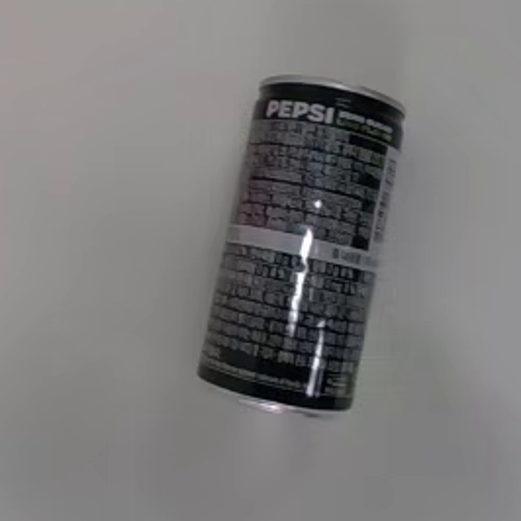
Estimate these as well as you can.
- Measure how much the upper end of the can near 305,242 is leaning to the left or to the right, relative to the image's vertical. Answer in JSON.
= {"direction": "right", "degrees": 12}
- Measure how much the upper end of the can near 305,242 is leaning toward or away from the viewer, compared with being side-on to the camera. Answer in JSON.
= {"direction": "away", "degrees": 3}
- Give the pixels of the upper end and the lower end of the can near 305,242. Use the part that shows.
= 340,82 and 269,408
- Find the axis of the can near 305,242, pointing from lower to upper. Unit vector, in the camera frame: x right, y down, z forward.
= (0.22, -0.98, 0.02)
